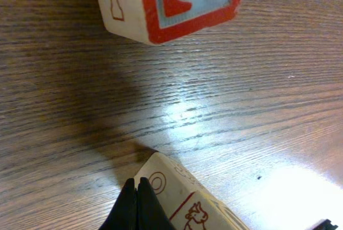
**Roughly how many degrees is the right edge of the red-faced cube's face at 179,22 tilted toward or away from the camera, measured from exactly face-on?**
away by 36°

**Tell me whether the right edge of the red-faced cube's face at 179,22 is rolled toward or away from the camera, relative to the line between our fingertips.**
away

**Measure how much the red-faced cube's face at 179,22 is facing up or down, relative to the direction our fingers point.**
down by 2°

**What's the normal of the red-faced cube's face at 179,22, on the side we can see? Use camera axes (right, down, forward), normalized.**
(0.56, 0.42, -0.71)

